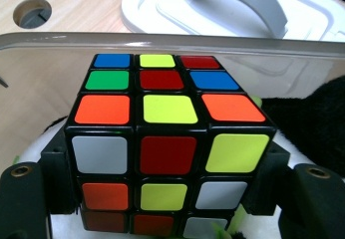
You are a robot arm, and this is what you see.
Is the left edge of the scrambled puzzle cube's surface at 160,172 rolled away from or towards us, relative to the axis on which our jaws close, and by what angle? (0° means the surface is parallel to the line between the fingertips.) 1° away
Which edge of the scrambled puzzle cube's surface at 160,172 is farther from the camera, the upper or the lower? lower
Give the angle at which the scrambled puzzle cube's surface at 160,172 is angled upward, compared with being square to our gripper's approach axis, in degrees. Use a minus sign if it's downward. -14
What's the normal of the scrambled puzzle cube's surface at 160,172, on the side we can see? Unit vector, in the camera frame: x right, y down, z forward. [0.13, 0.52, -0.84]
